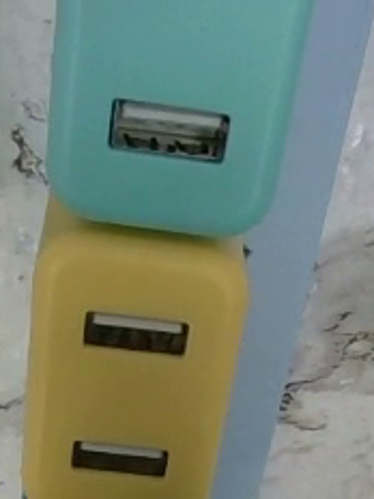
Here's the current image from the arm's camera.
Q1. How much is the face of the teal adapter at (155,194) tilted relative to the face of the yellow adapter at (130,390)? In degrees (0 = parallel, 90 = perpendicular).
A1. 2 degrees

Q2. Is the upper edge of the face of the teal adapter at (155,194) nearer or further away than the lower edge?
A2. nearer

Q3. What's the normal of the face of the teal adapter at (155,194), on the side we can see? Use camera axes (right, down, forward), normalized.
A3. [0.01, 0.37, -0.93]

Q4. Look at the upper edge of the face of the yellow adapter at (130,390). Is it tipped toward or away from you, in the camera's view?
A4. toward

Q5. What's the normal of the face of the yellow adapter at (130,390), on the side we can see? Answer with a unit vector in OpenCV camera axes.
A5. [0.02, 0.34, -0.94]

